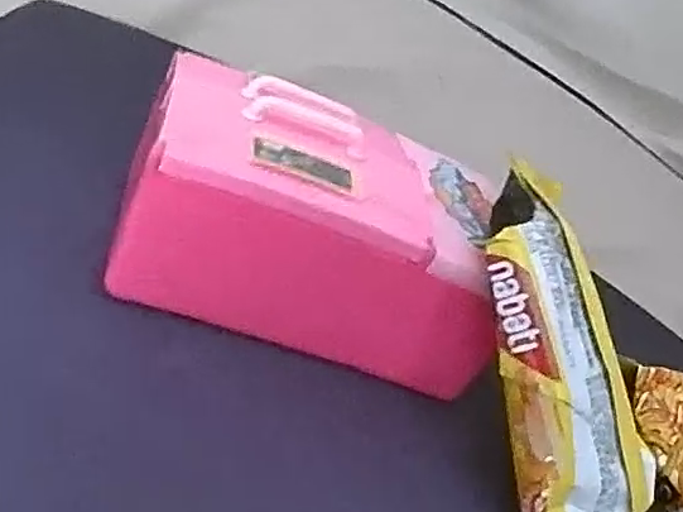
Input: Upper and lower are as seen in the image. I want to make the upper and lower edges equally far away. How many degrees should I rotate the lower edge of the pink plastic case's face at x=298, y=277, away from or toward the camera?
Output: turn it 35 deg toward the camera
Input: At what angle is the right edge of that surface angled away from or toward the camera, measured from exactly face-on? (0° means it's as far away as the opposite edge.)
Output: 3 deg away
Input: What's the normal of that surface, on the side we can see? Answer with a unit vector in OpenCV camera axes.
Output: [0.09, 0.55, -0.83]
